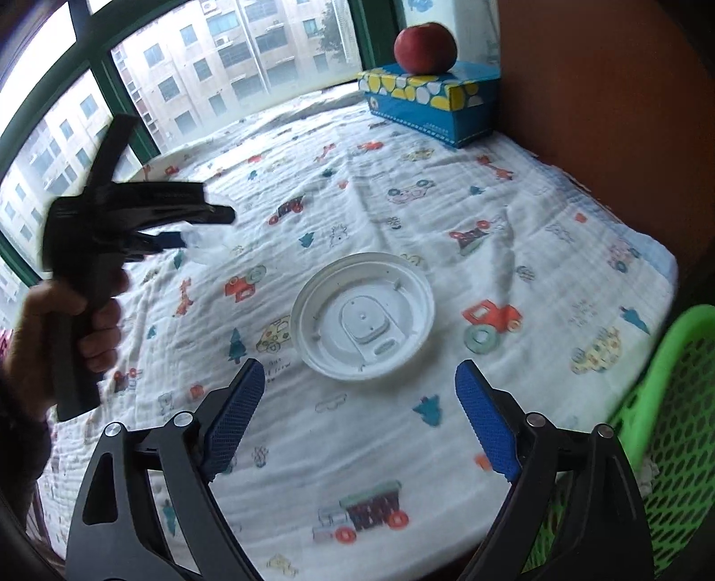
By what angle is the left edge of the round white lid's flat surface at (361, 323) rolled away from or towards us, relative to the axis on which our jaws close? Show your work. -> Normal (right, down, forward): [-0.26, -0.57, -0.78]
Line between the fingertips: [1.00, 0.00, -0.01]
Result: away by 15°
